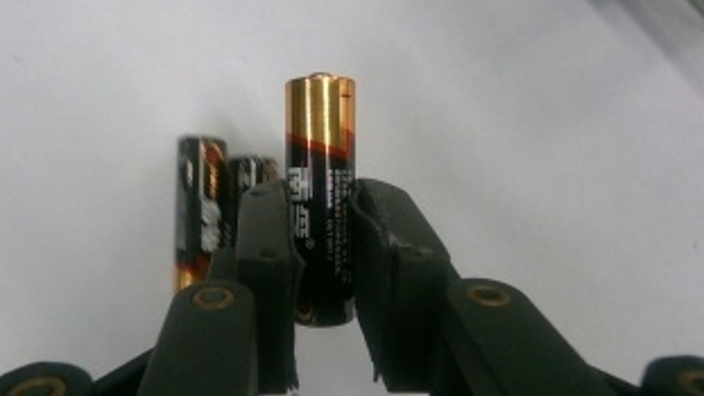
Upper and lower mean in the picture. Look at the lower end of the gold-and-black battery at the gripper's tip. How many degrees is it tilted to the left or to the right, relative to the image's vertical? 2 degrees right
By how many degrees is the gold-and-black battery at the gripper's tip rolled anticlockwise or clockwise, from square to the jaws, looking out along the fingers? 4 degrees anticlockwise
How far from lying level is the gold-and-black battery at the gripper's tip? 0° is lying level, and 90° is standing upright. 16 degrees
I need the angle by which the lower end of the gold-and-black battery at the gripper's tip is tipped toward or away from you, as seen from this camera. 12 degrees away
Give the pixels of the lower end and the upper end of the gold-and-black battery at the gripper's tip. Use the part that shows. (330, 324) and (319, 73)
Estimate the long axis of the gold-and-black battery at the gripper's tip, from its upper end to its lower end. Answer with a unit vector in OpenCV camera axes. x=0.03, y=0.98, z=0.20
